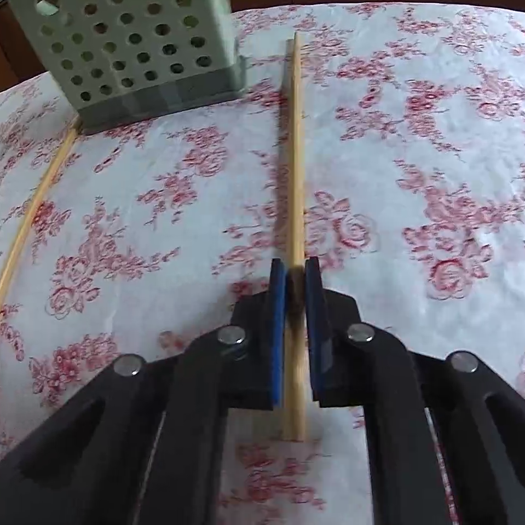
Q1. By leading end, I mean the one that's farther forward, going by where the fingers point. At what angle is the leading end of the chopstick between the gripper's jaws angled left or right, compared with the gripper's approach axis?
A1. 0 degrees.

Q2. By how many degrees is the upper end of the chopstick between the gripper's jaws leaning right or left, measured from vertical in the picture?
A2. 0 degrees.

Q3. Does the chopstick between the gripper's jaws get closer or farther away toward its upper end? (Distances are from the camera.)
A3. Farther away.

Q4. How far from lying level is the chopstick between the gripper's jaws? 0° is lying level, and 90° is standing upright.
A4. 0 degrees.

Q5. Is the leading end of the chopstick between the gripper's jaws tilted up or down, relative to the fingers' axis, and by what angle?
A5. 37 degrees up.

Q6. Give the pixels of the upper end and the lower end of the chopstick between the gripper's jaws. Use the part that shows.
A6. (x=295, y=33) and (x=297, y=440)

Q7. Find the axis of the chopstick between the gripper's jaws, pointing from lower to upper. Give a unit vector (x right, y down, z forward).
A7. [0.05, -0.90, 0.43]

